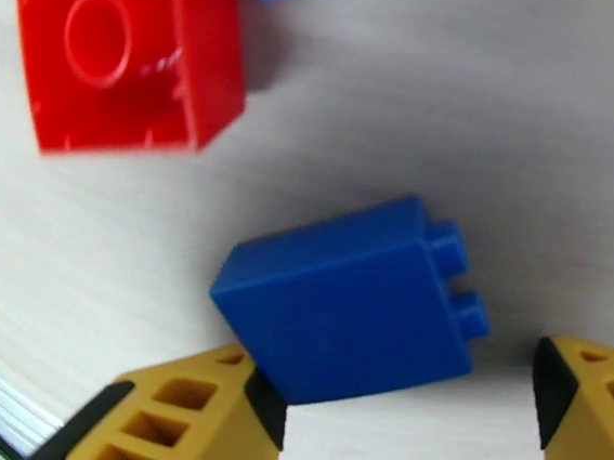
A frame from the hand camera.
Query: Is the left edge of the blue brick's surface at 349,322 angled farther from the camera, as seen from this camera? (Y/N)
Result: Y
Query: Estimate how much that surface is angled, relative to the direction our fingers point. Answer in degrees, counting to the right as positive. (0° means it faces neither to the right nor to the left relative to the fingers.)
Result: 1
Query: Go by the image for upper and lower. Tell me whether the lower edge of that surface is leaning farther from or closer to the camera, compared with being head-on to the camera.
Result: farther
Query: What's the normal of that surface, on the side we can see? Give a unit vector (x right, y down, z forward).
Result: x=-0.21, y=0.48, z=-0.85
